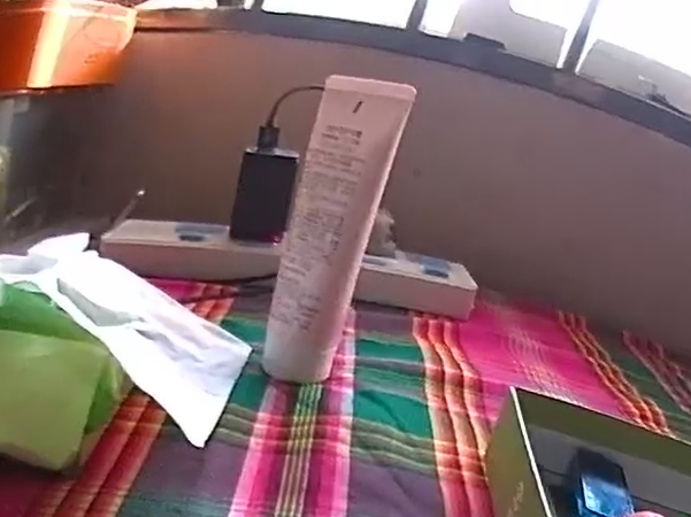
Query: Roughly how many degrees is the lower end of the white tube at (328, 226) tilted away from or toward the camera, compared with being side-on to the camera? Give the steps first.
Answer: Ends: lower (289, 381); upper (374, 77)
Axis, upper to lower (right, down, forward): (-0.23, 0.96, 0.14)
Result: away by 6 degrees
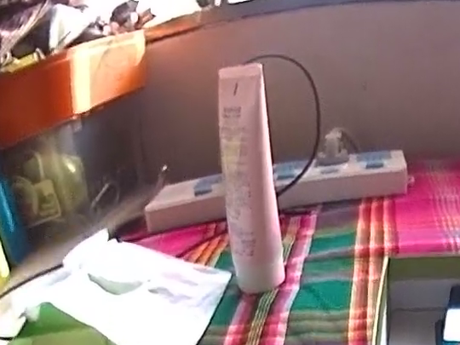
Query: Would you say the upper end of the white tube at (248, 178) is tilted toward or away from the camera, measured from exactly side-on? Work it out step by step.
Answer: Ends: upper (240, 64); lower (264, 291)
Axis, lower to upper (right, down, forward): (-0.17, -0.97, -0.19)
Result: toward
